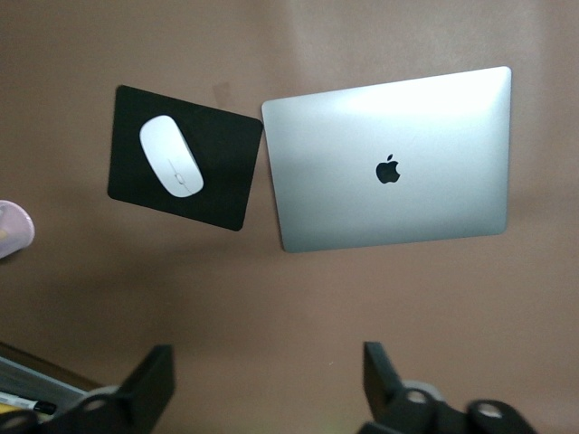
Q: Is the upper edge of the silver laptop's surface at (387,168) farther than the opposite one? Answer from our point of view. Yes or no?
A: no
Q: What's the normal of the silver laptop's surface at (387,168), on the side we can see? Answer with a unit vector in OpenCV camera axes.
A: x=-0.10, y=0.29, z=-0.95
